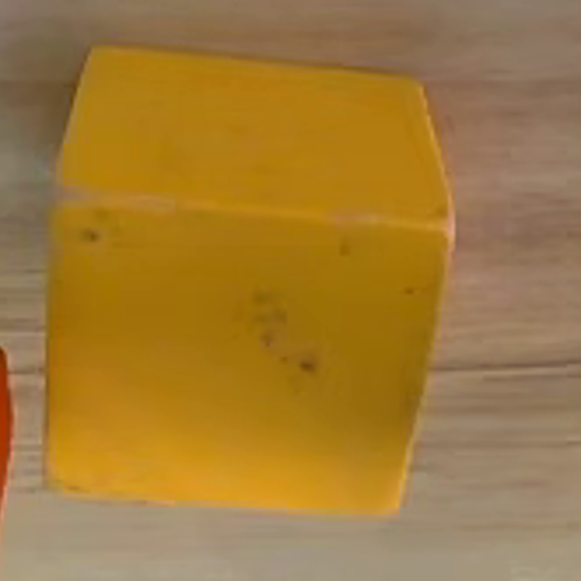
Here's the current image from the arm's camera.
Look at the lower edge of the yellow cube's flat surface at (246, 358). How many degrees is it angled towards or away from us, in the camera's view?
away by 35°
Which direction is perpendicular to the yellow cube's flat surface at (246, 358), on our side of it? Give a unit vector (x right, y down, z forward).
(0.01, 0.53, -0.85)
